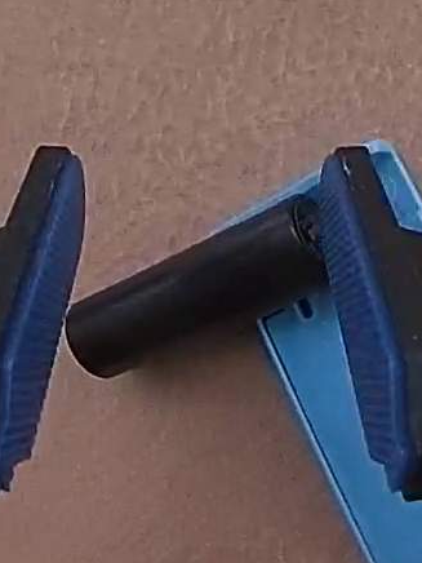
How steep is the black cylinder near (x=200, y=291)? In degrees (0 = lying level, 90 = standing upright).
2 degrees

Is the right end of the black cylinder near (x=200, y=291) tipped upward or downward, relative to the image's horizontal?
up

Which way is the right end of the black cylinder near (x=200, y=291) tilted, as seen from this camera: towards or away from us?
towards

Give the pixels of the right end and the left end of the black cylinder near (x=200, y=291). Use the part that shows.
(x=327, y=226) and (x=71, y=350)

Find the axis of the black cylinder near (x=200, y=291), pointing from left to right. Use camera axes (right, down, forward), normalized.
[0.83, -0.42, -0.37]

